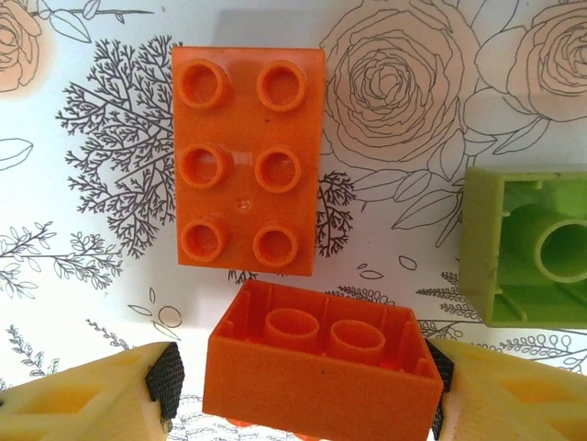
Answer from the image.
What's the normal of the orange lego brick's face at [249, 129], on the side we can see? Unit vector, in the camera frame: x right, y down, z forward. (-0.14, 0.23, -0.96)
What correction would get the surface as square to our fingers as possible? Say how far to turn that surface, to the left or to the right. turn it 8 deg right
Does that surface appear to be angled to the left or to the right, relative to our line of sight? left
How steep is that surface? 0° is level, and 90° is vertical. 1 deg
